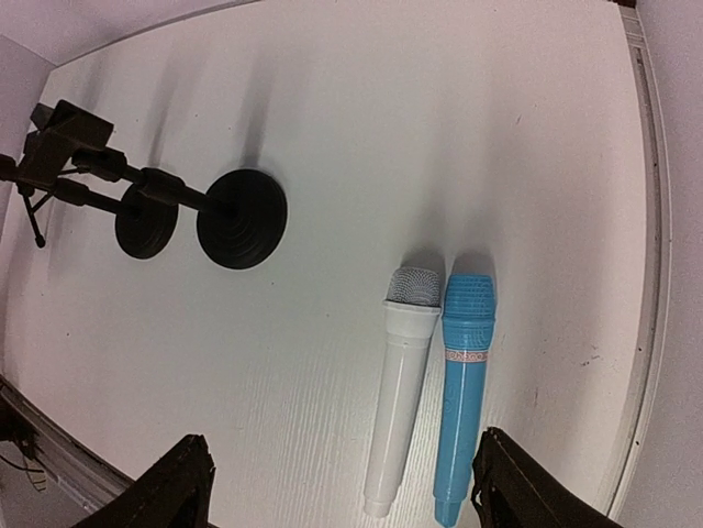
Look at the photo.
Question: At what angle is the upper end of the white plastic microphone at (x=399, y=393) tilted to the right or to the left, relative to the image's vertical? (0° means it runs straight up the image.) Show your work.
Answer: Ends: upper (x=417, y=268); lower (x=375, y=517)
Result: 10° right

